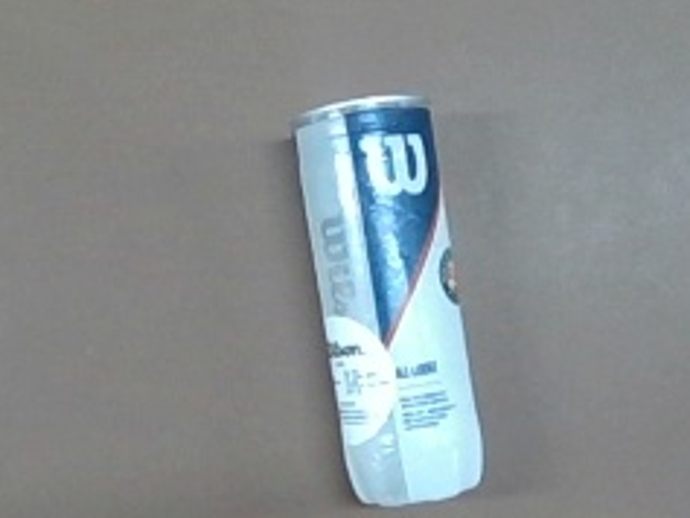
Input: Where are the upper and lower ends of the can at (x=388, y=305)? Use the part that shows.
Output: (x=360, y=98) and (x=415, y=503)
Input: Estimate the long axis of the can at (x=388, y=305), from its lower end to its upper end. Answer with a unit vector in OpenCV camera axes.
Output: (-0.14, -0.99, 0.03)
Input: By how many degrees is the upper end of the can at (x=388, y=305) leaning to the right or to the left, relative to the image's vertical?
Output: 8 deg left
